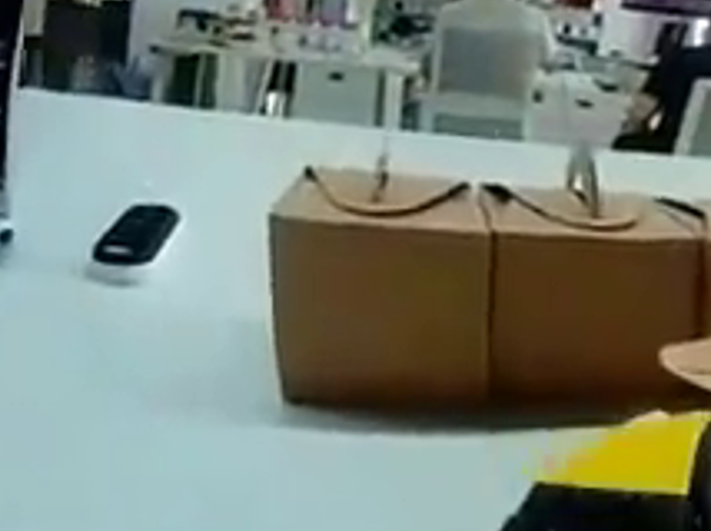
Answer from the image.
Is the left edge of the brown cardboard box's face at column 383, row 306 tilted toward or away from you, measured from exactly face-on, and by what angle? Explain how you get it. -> Normal (right, down, forward): (-0.06, 0.32, -0.94)
Result: 1° away
